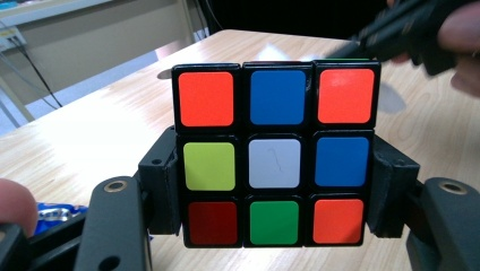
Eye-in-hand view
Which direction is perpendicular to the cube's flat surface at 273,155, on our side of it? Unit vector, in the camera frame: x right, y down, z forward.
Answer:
(-0.03, 0.18, -0.98)
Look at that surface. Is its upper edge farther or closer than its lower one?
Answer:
closer
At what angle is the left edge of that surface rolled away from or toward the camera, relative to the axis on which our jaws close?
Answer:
2° away
